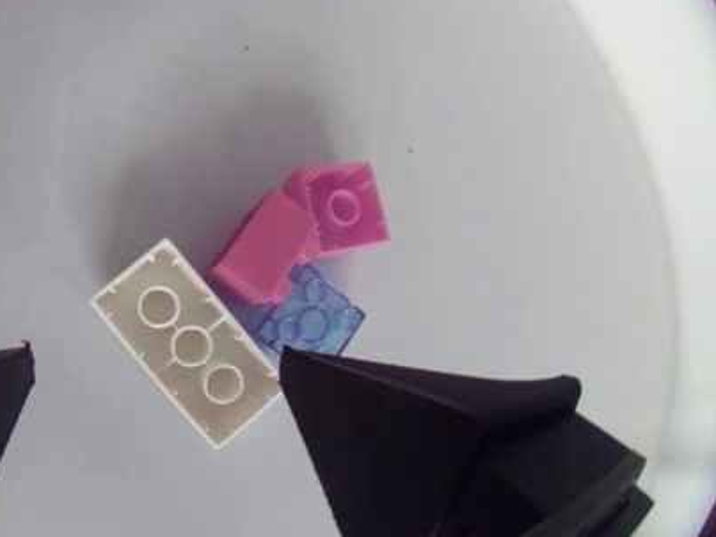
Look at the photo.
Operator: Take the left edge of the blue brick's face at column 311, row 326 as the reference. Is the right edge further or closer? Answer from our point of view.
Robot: Further.
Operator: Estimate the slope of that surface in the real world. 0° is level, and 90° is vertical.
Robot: 3 degrees.
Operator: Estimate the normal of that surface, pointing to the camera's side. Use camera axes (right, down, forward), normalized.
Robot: (0.52, -0.07, -0.85)
